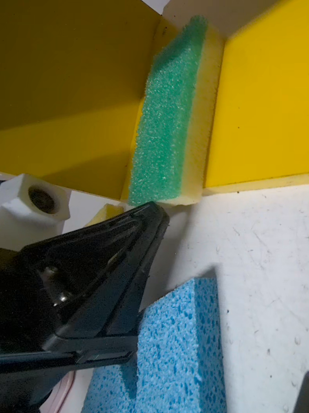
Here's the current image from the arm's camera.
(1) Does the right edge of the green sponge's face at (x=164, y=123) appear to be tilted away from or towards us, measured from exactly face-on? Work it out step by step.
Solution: Normal (right, down, forward): x=-0.91, y=-0.20, z=-0.37
Result: towards
